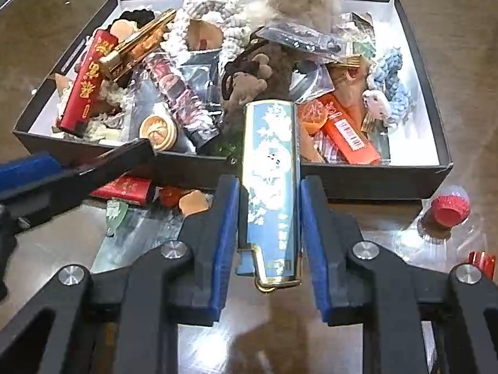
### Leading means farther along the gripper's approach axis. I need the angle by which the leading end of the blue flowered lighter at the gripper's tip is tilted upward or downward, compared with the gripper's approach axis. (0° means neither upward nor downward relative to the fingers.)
Up by 36 degrees.

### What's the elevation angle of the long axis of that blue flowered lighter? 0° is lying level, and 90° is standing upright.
5 degrees.

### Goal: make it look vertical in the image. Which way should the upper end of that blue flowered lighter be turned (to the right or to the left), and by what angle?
Turn it left by 2 degrees.

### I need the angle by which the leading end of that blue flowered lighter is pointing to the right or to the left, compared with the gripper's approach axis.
Right by 2 degrees.

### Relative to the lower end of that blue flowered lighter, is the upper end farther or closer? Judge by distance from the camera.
Farther.

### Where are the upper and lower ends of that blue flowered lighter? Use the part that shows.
(x=272, y=100) and (x=267, y=291)

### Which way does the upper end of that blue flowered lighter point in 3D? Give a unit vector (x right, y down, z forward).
[0.06, -0.91, 0.40]

